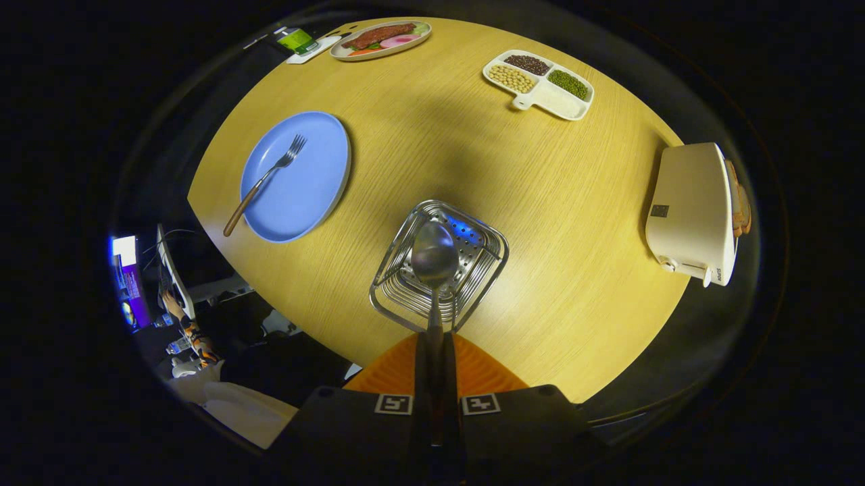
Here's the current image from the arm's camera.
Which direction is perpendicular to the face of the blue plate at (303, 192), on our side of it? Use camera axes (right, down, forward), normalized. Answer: [-0.09, 0.08, -0.99]
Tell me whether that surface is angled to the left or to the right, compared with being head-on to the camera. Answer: Left
